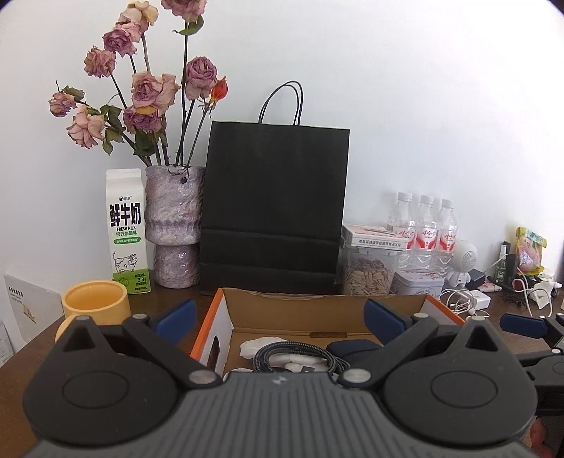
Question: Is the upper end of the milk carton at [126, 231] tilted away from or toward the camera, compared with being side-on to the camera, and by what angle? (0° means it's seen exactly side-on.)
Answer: 11° toward

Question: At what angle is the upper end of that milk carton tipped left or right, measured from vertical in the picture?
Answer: 4° left

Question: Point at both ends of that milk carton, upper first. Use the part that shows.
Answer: [125, 168] and [133, 294]

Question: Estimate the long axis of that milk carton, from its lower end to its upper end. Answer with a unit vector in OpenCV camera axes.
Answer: x=0.04, y=-0.98, z=-0.17

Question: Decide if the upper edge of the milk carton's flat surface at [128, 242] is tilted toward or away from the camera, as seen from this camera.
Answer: toward

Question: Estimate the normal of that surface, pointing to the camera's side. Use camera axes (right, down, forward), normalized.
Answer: x=0.61, y=0.18, z=-0.77

